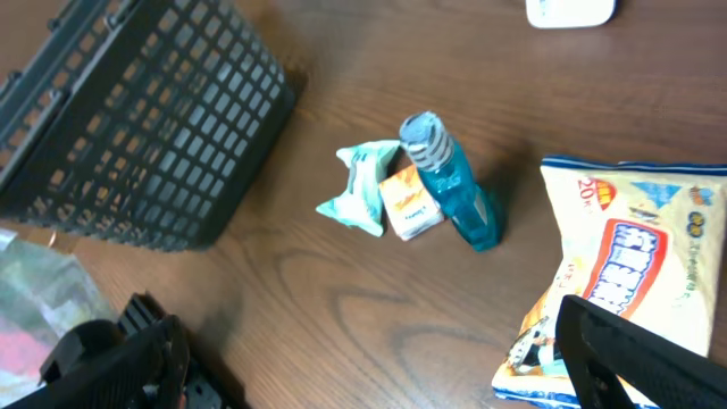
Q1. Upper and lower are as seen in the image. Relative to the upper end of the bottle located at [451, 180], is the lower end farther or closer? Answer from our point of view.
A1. Farther.

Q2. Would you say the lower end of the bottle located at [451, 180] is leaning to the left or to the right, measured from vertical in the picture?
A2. Right.

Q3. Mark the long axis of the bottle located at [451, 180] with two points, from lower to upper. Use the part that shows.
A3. [491, 247] and [412, 115]

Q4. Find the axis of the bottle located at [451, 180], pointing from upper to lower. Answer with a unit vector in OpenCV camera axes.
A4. (0.51, 0.53, 0.68)

